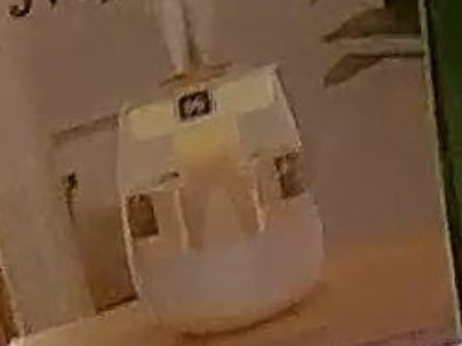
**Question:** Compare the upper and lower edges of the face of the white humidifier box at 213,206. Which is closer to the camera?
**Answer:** Upper

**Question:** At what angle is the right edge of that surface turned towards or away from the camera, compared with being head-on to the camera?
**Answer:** 3 degrees towards

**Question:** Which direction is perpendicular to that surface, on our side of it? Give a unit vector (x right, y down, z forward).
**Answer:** x=-0.05, y=0.22, z=-0.97

